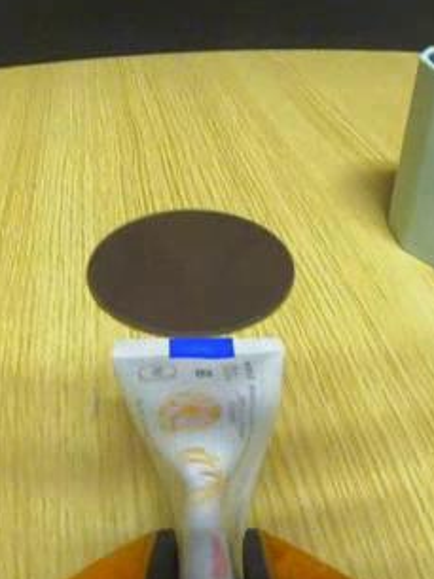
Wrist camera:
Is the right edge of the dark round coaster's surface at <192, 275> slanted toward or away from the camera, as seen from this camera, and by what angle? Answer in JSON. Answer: {"direction": "none", "degrees": 0}
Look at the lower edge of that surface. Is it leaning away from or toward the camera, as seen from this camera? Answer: Toward.
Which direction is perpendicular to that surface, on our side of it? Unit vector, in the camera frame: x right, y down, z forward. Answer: x=0.03, y=-0.72, z=-0.69
